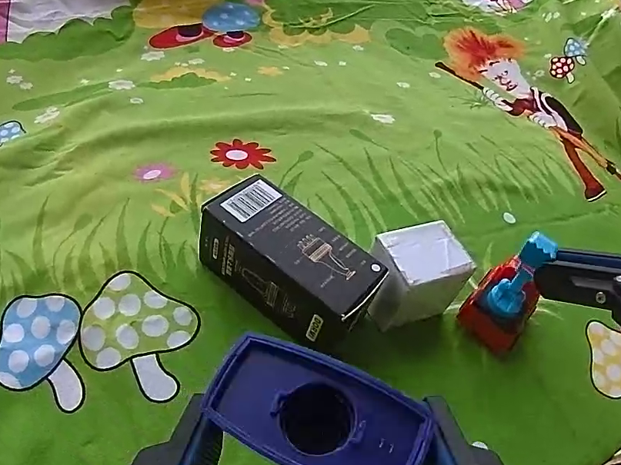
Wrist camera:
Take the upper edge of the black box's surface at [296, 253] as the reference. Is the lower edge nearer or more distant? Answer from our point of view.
Nearer.
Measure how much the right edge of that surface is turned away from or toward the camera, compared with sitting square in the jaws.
12° away from the camera.
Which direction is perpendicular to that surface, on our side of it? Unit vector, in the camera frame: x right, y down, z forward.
(0.21, -0.65, -0.73)
